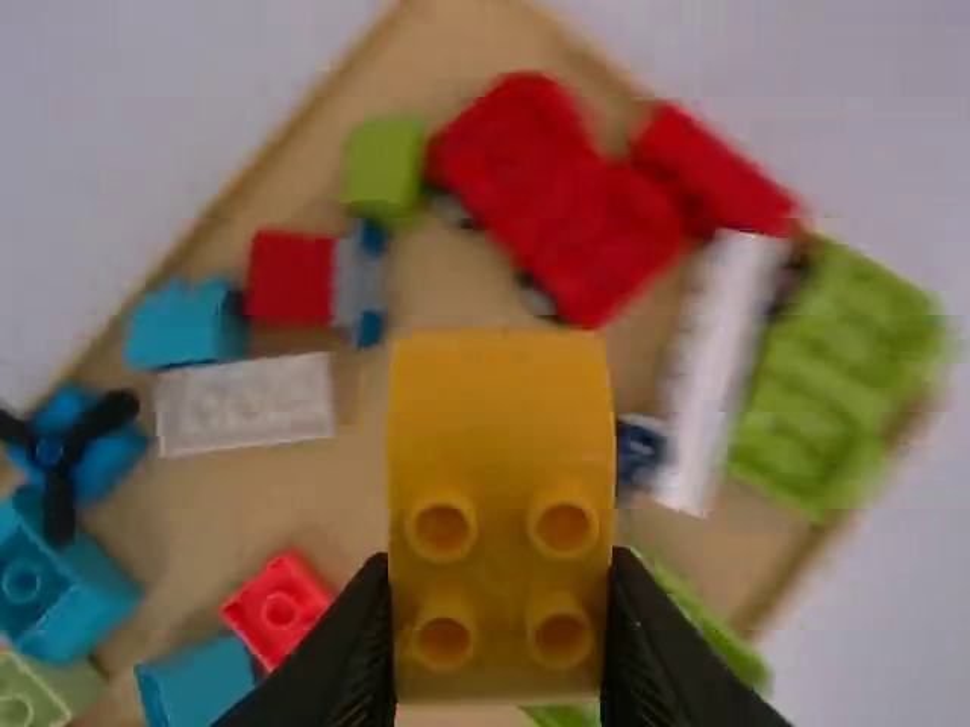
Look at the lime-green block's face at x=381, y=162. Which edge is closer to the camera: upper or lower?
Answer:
Lower.
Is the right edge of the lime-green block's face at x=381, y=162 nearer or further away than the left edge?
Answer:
Nearer.
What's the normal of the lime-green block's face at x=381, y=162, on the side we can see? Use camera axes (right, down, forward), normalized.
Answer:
x=-0.14, y=-0.12, z=-0.98
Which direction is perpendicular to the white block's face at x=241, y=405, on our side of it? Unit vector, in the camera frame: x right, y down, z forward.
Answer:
x=0.01, y=-0.01, z=-1.00
